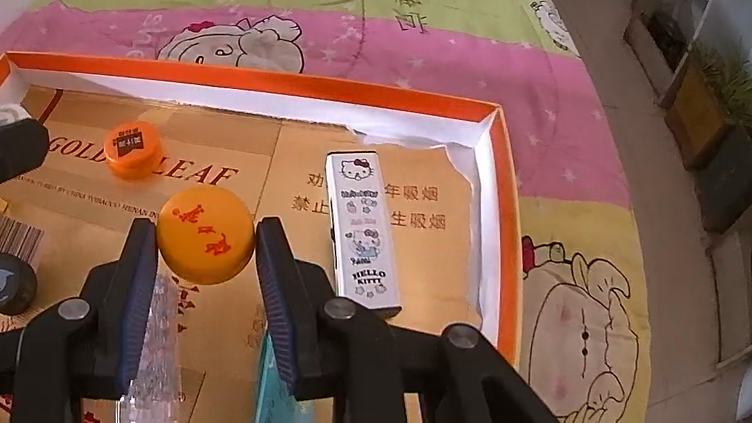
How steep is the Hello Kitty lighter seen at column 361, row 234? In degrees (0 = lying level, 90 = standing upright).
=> 1°
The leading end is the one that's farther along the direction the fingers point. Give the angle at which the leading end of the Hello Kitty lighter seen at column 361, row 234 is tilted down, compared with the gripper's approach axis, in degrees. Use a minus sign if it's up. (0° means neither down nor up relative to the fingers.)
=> -33
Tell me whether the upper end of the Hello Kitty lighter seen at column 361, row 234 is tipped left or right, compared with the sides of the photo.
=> left
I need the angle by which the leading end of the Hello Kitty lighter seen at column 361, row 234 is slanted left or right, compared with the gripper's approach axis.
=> right by 4°
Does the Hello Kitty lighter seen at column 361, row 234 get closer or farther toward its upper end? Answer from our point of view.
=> farther
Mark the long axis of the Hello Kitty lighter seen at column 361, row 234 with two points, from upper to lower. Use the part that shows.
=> column 346, row 149 and column 371, row 320
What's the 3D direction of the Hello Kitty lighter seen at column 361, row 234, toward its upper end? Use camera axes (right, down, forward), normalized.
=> (-0.18, -0.86, 0.47)
